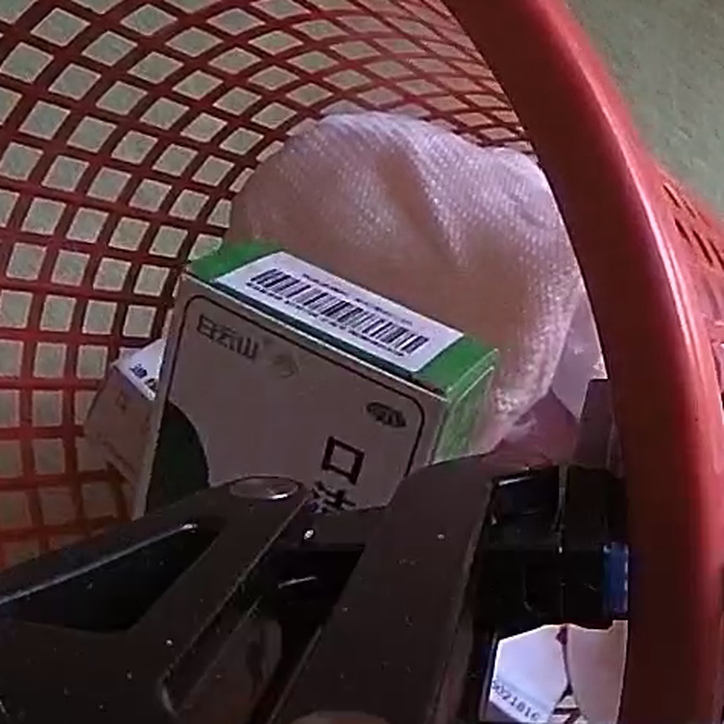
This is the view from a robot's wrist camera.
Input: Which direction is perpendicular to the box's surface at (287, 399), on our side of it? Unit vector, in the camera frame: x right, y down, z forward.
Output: x=-0.44, y=0.23, z=-0.87
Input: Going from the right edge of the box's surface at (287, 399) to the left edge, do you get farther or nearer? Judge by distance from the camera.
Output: farther
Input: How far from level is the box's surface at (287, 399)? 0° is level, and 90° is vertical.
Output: 29°
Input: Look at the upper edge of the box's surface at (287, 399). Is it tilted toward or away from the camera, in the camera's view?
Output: toward
